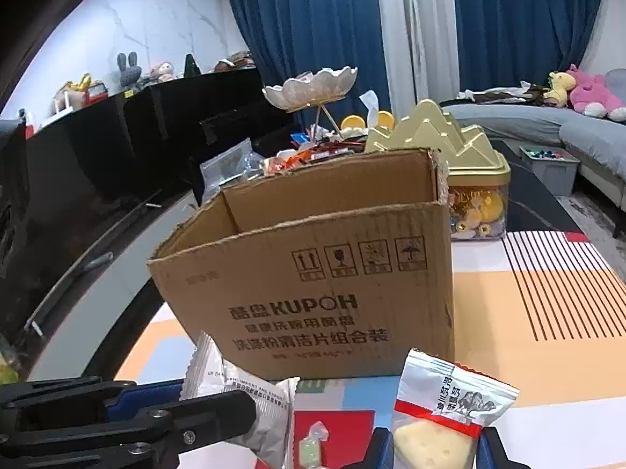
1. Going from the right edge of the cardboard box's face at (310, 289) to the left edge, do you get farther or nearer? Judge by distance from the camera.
Farther
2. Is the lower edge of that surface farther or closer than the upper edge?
Farther
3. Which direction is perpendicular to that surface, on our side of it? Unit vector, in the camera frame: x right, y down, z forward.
(-0.26, 0.49, -0.83)
